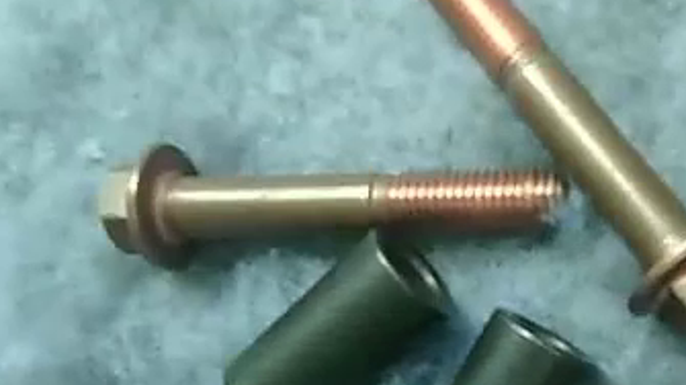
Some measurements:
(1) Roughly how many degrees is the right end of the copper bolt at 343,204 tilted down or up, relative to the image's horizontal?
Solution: up by 1°
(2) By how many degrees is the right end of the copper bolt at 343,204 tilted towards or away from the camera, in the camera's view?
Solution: towards by 24°
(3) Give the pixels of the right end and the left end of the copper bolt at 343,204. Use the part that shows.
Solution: 564,200 and 100,207
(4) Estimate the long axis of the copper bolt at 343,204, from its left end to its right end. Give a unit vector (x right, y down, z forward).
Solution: (0.92, -0.03, -0.39)
